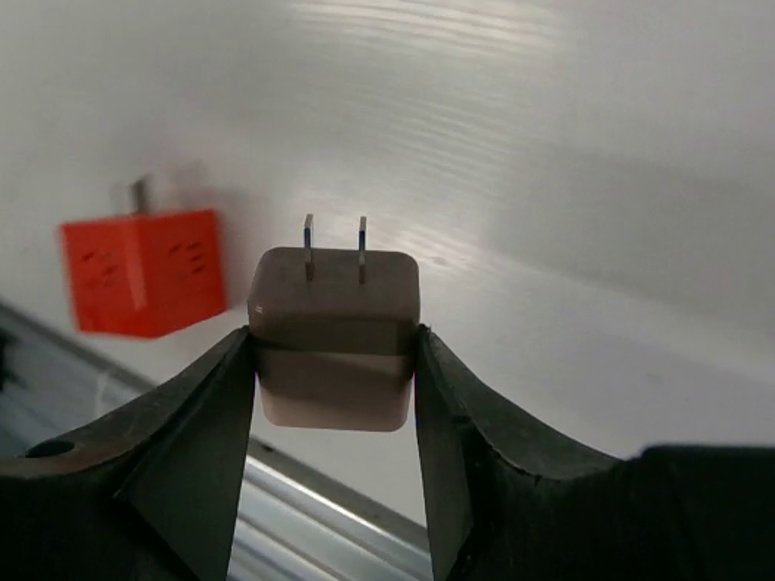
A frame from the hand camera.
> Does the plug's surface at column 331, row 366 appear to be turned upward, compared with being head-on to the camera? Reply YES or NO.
NO
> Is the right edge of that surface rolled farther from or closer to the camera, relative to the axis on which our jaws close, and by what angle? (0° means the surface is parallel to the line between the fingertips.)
2 degrees closer.
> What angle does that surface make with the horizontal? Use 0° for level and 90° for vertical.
33 degrees.
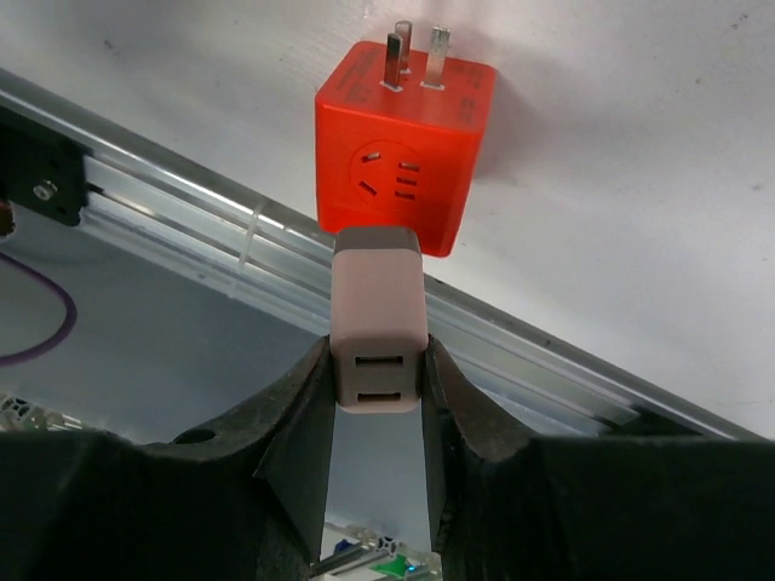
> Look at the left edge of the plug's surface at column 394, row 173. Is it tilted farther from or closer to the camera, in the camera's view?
Farther.
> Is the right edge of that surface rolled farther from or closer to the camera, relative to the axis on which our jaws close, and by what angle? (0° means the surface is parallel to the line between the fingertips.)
11 degrees closer.
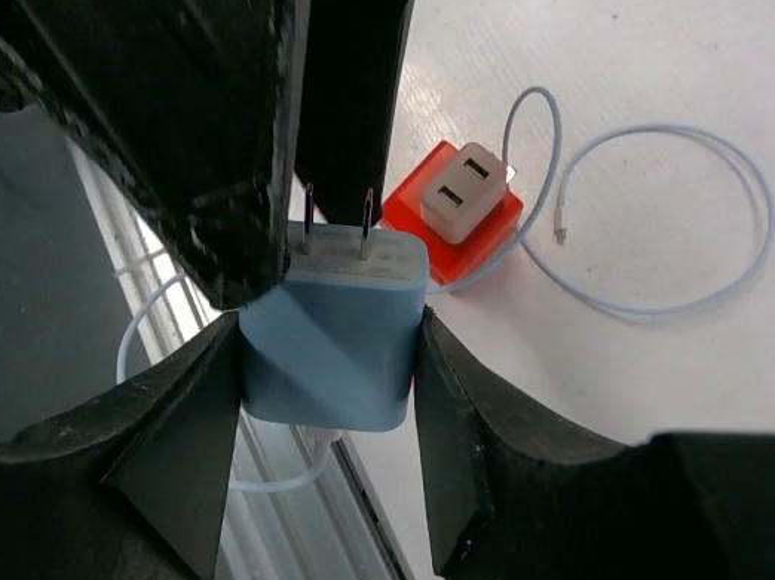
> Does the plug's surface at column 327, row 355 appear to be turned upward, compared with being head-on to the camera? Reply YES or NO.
NO
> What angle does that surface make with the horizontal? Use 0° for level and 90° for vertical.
38 degrees.
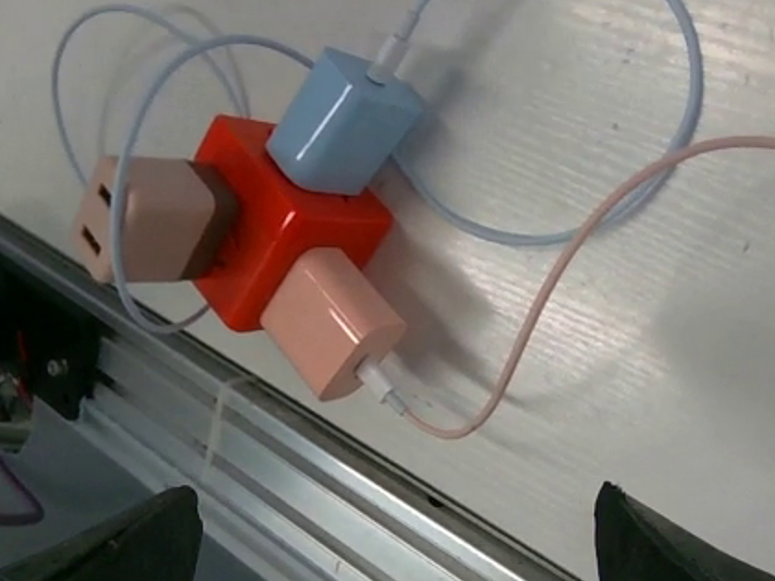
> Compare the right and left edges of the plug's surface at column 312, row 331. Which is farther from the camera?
Left.
